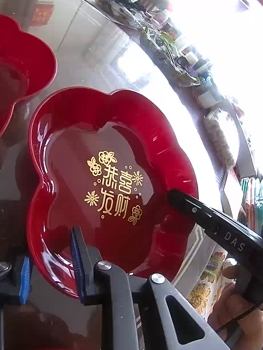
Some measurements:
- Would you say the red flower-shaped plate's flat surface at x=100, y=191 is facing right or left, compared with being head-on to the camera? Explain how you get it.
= Normal (right, down, forward): x=0.65, y=-0.22, z=-0.73
Result: right
